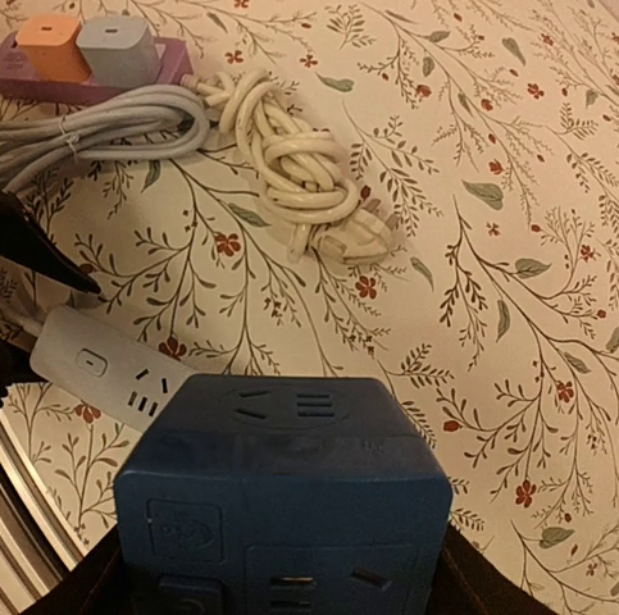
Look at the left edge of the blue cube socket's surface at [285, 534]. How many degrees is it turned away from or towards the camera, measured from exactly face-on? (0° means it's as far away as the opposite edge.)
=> 0°
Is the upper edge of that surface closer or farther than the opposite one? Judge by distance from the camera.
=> closer
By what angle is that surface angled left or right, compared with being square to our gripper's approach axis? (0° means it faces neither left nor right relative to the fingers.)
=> left by 1°
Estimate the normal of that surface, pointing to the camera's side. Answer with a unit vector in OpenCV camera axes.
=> [0.06, 0.07, -1.00]
